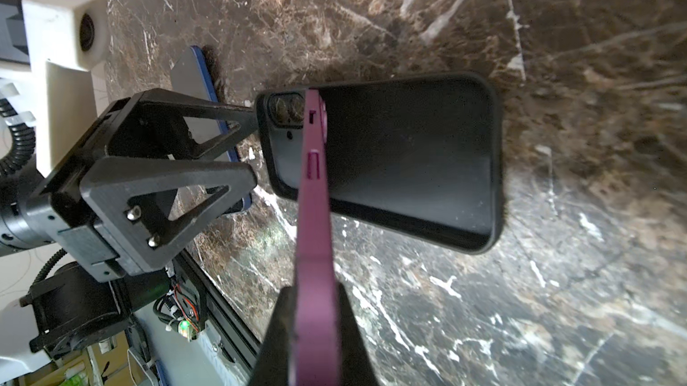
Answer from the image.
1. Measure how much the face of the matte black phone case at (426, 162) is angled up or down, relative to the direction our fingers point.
11 deg up
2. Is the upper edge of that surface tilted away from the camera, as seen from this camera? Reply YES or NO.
NO
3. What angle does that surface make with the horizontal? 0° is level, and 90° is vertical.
3 deg
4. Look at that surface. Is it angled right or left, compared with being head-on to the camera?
left
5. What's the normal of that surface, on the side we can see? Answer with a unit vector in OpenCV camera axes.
[-0.58, 0.34, -0.74]
